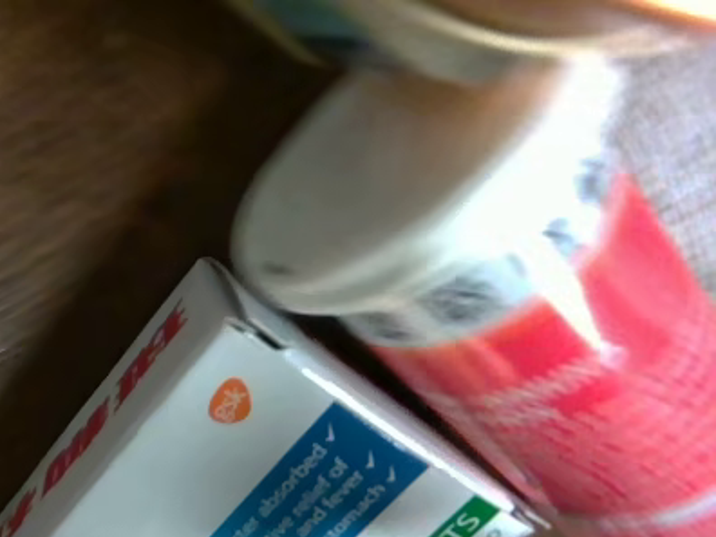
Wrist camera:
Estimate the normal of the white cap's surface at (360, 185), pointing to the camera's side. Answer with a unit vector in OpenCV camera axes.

(-0.58, -0.41, -0.70)

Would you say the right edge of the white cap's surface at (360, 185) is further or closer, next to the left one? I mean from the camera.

Closer.

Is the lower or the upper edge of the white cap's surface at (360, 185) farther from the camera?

The upper edge.

